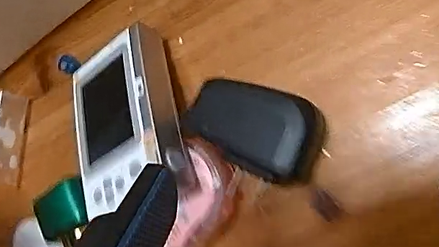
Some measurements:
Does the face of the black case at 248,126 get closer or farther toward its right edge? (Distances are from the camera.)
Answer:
Closer
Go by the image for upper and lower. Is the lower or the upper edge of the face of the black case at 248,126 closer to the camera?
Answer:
The lower edge
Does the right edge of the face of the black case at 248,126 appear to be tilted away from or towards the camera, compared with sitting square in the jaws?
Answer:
Towards
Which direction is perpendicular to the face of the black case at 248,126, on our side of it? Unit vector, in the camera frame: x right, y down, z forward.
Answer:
x=-0.46, y=-0.17, z=-0.87
